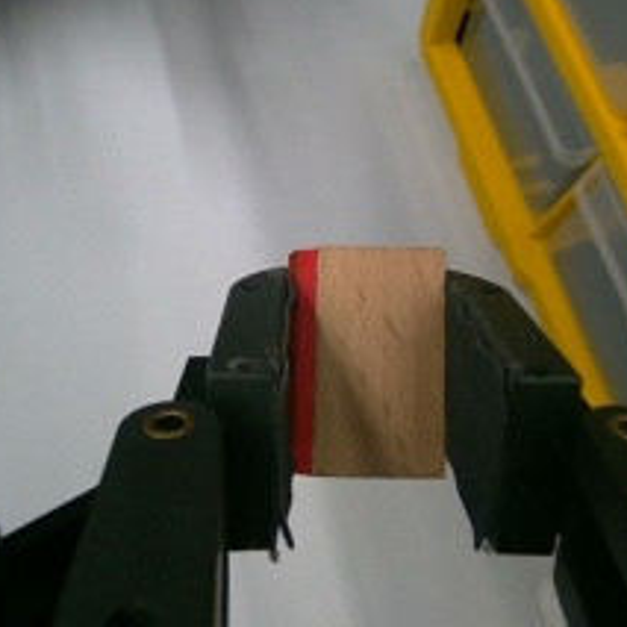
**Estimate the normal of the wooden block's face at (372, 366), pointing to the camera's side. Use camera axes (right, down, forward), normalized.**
(-0.02, -0.03, -1.00)

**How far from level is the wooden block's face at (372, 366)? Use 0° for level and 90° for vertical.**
13°

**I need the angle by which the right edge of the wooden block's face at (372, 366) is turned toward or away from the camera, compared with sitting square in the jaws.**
Toward by 3°

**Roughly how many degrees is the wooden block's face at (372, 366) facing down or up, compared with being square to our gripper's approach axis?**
Up by 23°

